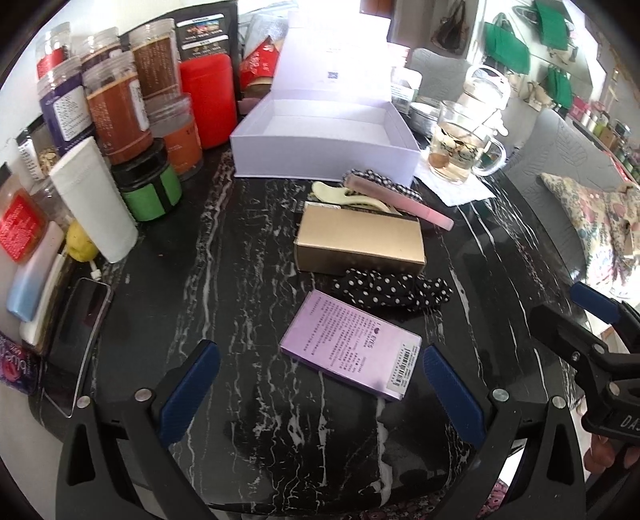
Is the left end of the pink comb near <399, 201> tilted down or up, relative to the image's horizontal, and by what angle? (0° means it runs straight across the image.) Up by 23 degrees
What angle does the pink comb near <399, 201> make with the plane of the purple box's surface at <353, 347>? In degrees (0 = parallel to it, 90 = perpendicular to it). 19 degrees
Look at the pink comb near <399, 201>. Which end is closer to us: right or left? The left end
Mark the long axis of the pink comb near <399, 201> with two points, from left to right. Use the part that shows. <344, 179> and <452, 226>
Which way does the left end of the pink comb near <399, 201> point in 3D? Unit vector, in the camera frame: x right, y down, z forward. x=-0.93, y=-0.22, z=-0.30
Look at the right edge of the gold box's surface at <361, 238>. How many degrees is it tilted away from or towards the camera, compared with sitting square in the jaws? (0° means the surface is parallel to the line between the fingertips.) Away from the camera by 2 degrees
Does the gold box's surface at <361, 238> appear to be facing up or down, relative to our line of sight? Up
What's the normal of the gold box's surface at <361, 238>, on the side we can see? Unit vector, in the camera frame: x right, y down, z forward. x=0.05, y=-0.56, z=-0.82
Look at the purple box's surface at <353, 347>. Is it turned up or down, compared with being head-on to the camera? Up
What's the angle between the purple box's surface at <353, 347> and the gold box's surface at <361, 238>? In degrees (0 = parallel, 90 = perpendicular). 1 degree
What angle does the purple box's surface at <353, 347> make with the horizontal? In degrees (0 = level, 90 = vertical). 1 degree
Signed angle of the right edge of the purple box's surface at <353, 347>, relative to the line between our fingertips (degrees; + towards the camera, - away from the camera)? -2
